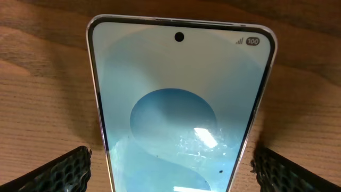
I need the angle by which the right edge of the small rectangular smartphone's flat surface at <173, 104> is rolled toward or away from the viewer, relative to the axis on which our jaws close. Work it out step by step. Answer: Normal (right, down, forward): x=-0.05, y=0.43, z=-0.90
Line between the fingertips: x=1.00, y=0.01, z=-0.01
Result: toward the viewer by 2 degrees
